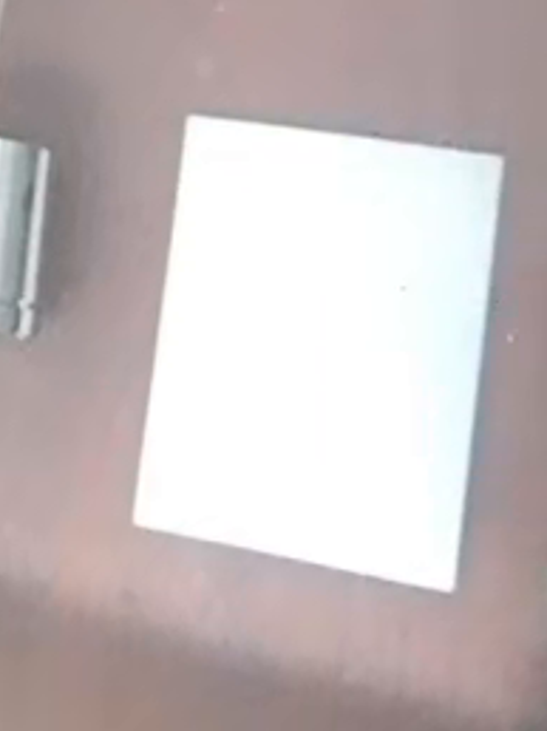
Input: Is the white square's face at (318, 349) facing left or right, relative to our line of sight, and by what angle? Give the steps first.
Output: Normal (right, down, forward): (-0.11, -0.03, -0.99)
Result: Left by 5 degrees
